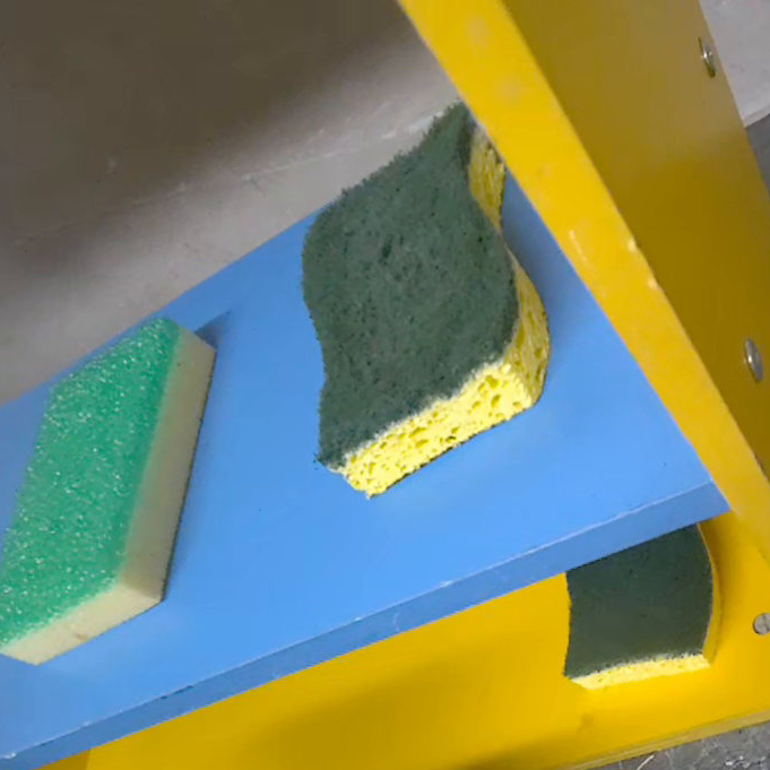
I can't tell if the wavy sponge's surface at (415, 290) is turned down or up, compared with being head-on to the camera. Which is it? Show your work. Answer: Normal (right, down, forward): x=-0.65, y=-0.57, z=-0.50
Result: Up
